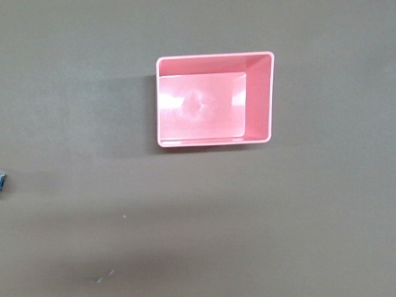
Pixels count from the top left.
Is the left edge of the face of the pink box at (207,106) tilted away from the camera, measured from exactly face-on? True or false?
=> False.
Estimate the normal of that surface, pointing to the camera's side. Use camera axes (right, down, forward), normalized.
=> x=0.23, y=0.02, z=-0.97
